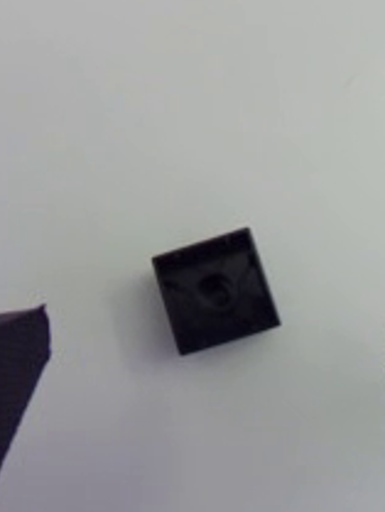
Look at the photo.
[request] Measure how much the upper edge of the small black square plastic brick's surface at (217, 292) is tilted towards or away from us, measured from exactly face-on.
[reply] 4° away
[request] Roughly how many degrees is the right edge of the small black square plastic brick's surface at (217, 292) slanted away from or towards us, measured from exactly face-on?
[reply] 3° towards
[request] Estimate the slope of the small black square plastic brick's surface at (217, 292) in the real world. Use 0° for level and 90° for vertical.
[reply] 2°
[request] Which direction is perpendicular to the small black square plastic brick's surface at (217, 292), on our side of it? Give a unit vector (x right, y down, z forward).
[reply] (-0.10, -0.13, -0.99)
